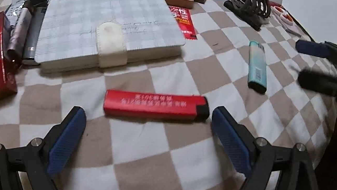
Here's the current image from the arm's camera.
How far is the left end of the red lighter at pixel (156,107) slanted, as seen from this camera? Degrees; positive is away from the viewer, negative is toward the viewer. -6
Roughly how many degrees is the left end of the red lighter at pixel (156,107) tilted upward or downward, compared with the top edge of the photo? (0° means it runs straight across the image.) Upward by 5 degrees
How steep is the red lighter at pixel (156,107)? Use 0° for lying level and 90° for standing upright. 2 degrees
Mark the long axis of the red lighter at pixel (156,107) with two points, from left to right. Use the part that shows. (103,101) and (209,109)
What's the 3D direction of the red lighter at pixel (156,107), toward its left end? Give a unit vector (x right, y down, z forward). [-0.98, -0.08, -0.16]
